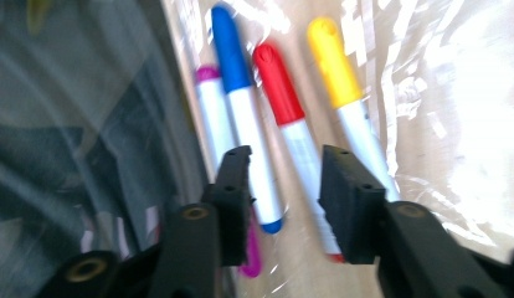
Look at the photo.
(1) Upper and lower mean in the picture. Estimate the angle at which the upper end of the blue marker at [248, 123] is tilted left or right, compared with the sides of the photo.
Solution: 15 deg left
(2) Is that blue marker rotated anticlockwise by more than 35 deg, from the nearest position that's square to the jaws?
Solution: no
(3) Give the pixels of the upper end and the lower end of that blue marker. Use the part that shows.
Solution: [217, 5] and [276, 232]
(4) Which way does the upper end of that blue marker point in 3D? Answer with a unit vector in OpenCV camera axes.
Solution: x=-0.25, y=-0.96, z=-0.16
